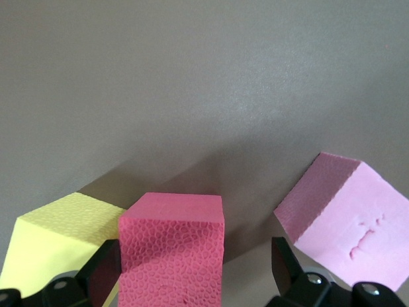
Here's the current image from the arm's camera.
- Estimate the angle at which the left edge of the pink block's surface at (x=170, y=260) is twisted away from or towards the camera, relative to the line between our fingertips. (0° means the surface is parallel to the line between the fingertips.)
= 3° away
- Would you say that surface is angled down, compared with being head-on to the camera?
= Yes
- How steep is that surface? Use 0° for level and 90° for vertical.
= 0°
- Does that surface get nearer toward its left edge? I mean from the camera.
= No
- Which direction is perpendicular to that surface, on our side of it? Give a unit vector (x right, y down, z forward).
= x=-0.07, y=0.10, z=-0.99
